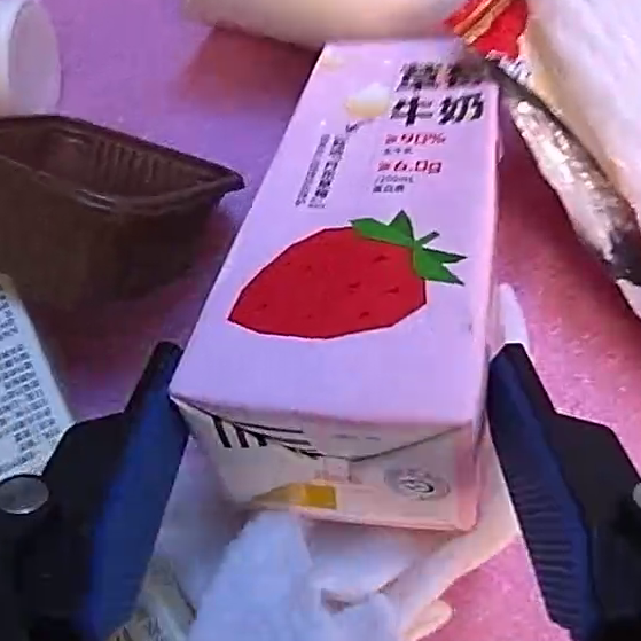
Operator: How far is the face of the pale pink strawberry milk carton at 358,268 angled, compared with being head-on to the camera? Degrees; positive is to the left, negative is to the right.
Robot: 6
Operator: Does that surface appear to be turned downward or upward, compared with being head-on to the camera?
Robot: upward
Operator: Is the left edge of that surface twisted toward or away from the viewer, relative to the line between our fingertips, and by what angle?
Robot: away from the viewer by 6°
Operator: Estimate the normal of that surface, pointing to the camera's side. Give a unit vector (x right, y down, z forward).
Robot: (-0.12, -0.62, -0.77)
